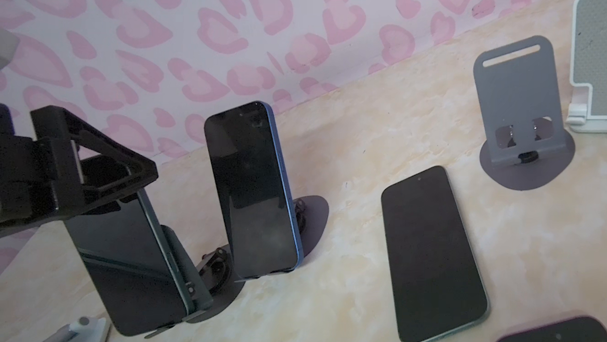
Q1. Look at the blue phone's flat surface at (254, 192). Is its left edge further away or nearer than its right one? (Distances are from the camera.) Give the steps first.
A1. Normal (right, down, forward): (-0.55, 0.00, -0.83)
Result: Further away.

